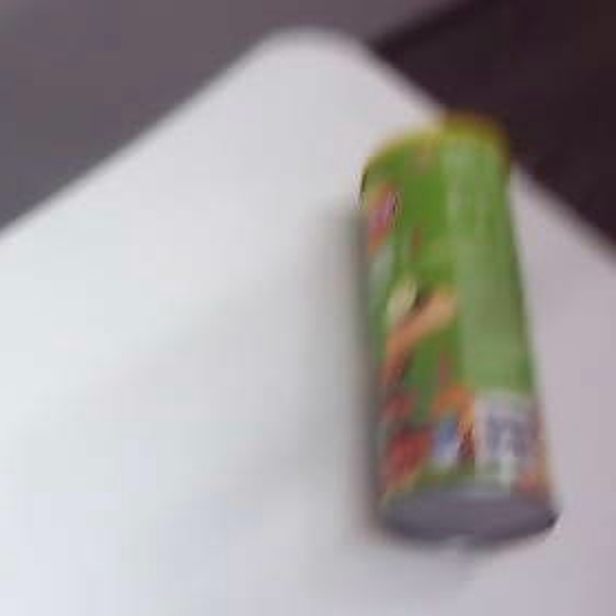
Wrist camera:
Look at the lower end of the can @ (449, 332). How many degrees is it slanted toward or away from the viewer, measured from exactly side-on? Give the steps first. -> Ends: lower (470, 540); upper (428, 121)
Axis, upper to lower (right, down, forward): [0.03, 0.79, -0.61]
Result: toward by 37°
